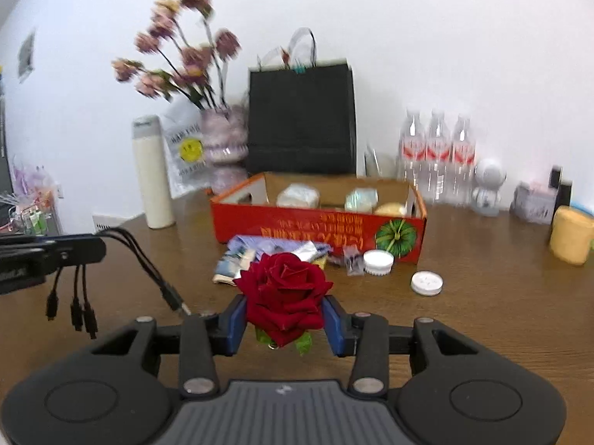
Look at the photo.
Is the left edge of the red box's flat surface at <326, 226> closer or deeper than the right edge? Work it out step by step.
Normal (right, down, forward): (-0.27, 0.39, -0.88)
Result: deeper
